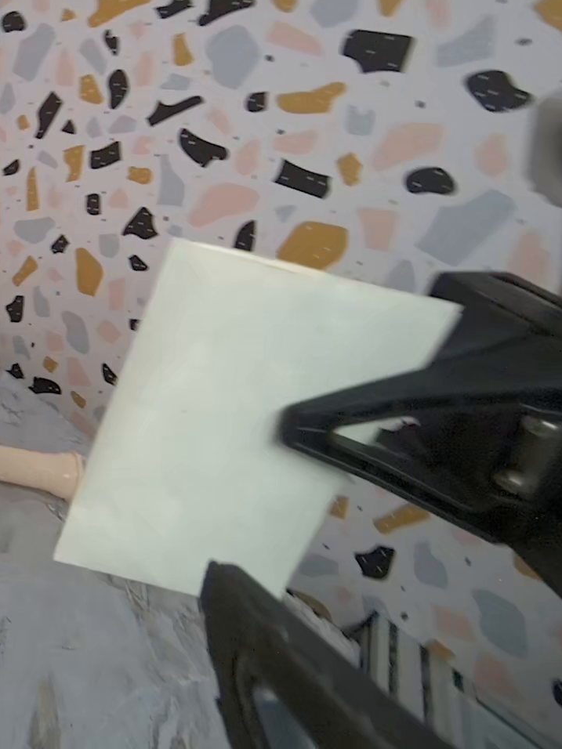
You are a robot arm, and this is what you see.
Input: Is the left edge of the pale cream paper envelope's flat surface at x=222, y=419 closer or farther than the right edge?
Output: closer
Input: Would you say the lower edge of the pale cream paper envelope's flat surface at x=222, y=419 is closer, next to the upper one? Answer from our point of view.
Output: nope
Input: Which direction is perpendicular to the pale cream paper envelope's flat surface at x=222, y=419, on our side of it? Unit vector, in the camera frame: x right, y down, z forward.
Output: x=0.40, y=0.45, z=-0.80
